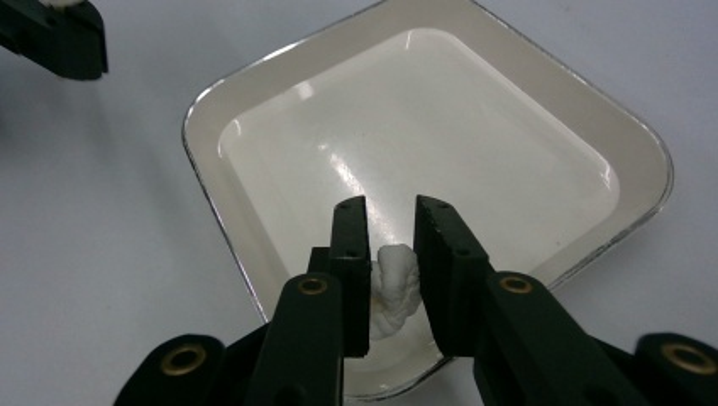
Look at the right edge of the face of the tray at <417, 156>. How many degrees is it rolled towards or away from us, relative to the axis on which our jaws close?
Towards by 7 deg
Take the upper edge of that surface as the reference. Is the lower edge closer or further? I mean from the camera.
Closer
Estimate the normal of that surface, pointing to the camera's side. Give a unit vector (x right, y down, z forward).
x=-0.11, y=-0.49, z=-0.86
